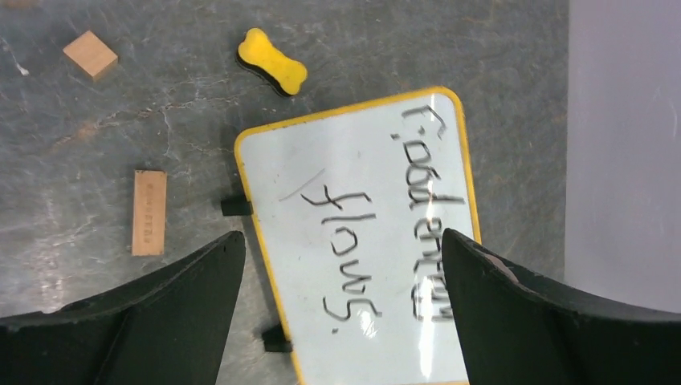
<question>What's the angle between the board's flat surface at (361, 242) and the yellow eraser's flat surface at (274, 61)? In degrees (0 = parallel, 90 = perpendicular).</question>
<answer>41°</answer>
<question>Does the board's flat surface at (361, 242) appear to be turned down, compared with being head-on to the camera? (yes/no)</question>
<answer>yes</answer>
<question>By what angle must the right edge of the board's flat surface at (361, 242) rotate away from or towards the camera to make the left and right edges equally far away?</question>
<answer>turn it away from the camera by 6°</answer>
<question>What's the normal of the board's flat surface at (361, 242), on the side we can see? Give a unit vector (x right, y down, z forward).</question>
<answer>[-0.16, 0.23, -0.96]</answer>
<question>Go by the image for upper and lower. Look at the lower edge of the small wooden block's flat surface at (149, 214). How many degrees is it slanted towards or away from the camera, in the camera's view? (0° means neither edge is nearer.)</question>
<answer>away by 6°</answer>
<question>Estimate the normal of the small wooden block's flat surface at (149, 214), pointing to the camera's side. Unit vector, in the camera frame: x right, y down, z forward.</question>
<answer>[0.55, 0.05, -0.83]</answer>
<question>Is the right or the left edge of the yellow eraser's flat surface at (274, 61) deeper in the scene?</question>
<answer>right</answer>
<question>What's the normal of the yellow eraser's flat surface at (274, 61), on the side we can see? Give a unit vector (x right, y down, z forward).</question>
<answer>[0.52, 0.08, -0.85]</answer>
